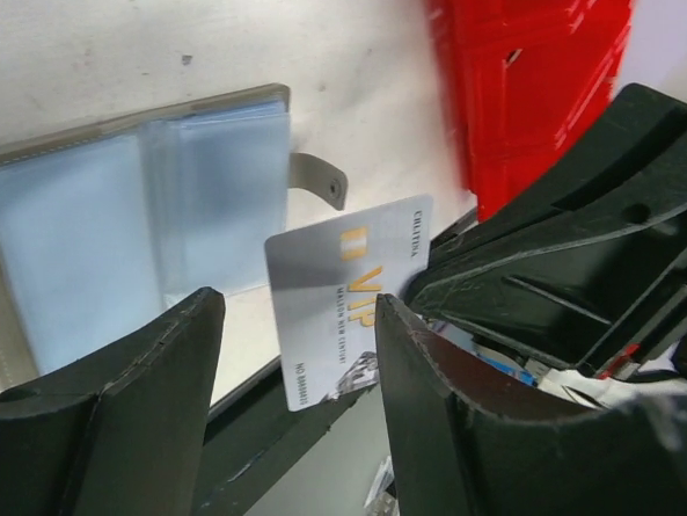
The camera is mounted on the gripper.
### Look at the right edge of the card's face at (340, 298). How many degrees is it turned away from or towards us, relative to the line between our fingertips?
away from us by 19 degrees

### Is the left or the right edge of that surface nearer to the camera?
the left edge

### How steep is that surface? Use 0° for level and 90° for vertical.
30 degrees

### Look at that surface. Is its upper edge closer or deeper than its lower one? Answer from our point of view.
closer

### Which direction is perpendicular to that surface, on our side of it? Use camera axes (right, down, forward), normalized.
x=0.36, y=0.56, z=-0.74

